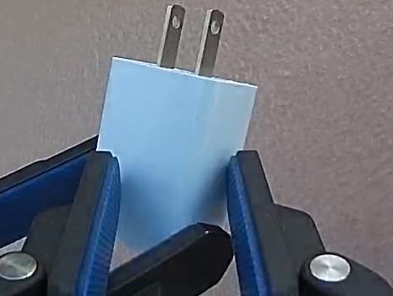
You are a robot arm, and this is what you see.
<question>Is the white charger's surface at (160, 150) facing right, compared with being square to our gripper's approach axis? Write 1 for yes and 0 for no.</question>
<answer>0</answer>
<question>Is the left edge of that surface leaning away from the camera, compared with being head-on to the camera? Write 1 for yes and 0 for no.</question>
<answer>1</answer>
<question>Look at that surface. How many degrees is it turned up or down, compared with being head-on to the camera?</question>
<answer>5 deg down</answer>
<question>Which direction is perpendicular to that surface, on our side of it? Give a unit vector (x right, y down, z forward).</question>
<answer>x=-0.53, y=0.08, z=-0.85</answer>
